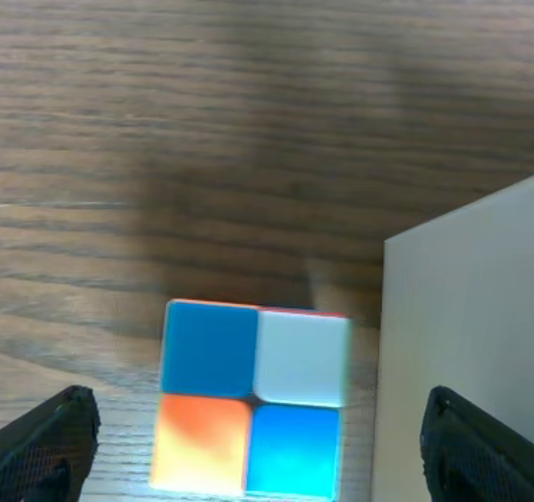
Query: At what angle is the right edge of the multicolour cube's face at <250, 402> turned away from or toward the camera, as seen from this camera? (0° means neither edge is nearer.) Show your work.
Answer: Normal (right, down, forward): [0.08, -0.11, -0.99]
Result: 2° away
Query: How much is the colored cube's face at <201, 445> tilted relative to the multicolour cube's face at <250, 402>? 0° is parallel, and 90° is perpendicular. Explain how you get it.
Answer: Normal (right, down, forward): [0.08, -0.09, -0.99]
Other normal: [0.08, -0.11, -0.99]
Result: 1°
